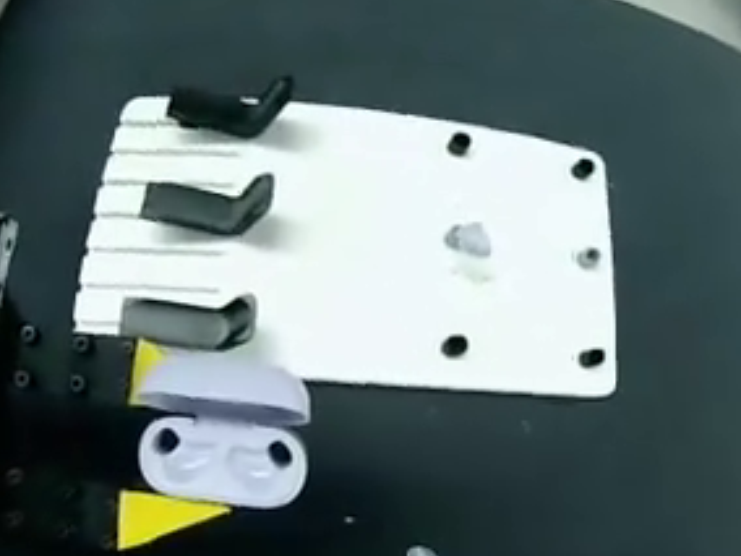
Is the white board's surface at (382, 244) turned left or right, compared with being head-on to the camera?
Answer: Right
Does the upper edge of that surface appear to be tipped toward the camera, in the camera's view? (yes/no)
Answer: No
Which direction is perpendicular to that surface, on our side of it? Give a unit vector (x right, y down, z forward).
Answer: (0.13, -0.29, -0.95)
